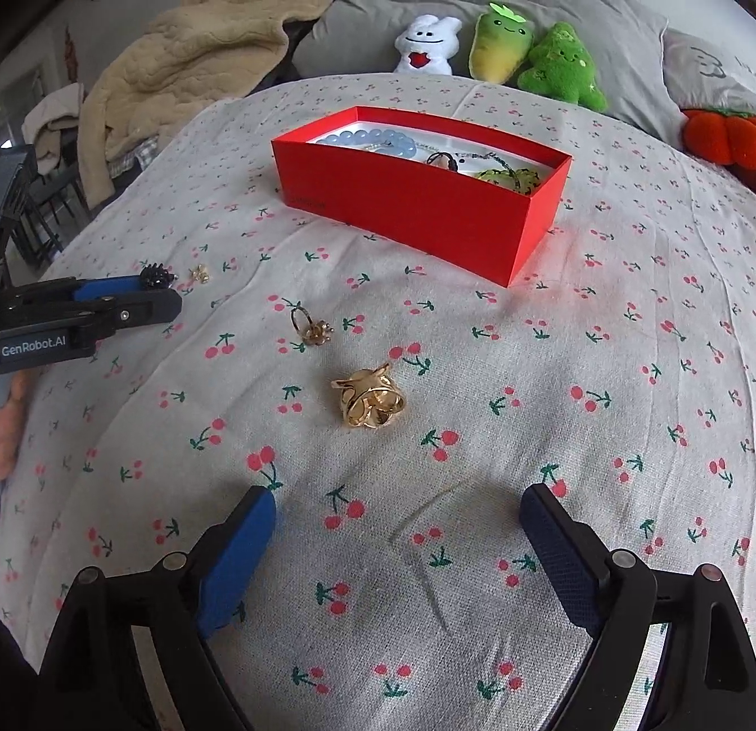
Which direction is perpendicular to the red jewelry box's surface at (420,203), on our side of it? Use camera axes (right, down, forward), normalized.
(-0.60, 0.67, -0.43)

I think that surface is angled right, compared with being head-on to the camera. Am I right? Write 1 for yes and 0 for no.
0

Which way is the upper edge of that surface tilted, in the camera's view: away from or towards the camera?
towards the camera

